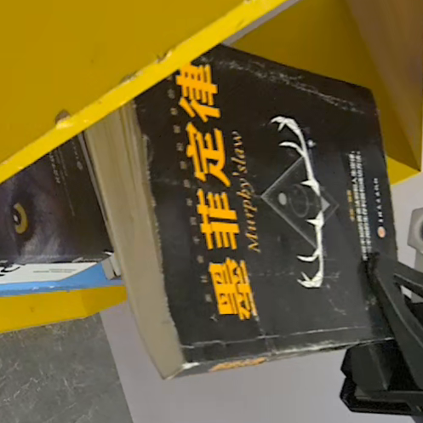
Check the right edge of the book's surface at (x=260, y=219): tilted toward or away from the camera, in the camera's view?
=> away from the camera
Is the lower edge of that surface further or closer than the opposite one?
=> closer
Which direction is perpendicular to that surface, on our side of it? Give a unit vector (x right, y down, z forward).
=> x=0.77, y=-0.26, z=-0.58
